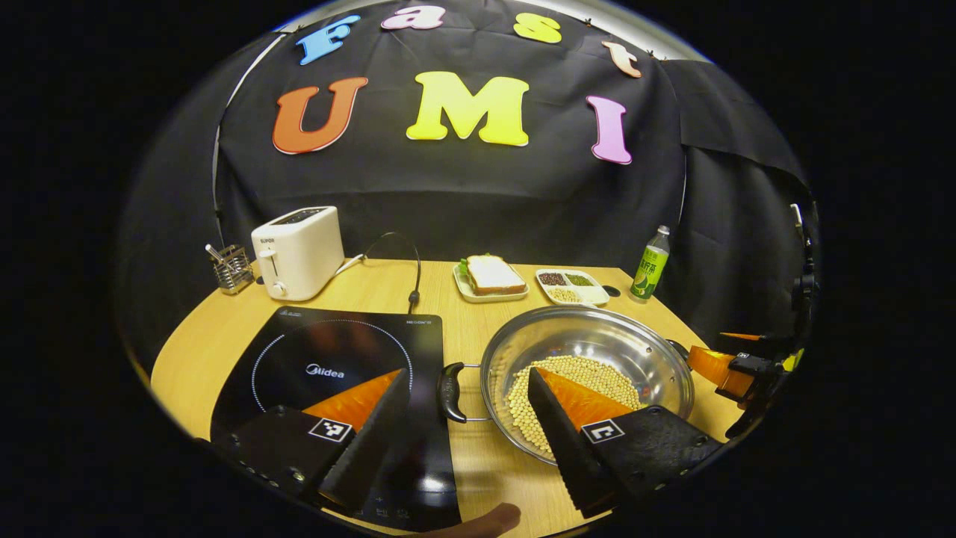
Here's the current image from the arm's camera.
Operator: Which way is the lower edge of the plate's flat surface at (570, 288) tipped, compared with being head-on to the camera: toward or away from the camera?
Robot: Toward
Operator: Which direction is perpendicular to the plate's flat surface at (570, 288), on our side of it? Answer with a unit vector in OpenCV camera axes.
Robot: [0.05, -0.89, -0.45]
